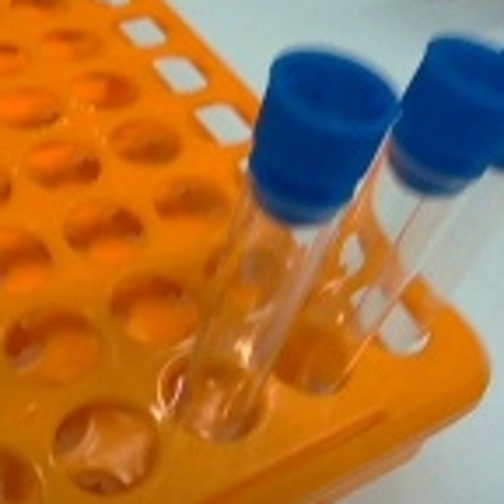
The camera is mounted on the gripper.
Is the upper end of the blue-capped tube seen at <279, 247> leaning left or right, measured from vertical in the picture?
right
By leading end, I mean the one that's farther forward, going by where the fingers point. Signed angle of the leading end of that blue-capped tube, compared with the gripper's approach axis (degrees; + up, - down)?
-60
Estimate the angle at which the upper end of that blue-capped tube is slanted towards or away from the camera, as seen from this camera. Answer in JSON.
{"direction": "towards", "degrees": 55}
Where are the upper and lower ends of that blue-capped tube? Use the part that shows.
<340, 55> and <216, 443>
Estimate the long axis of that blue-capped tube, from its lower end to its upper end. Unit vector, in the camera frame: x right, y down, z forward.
[0.17, -0.60, -0.78]
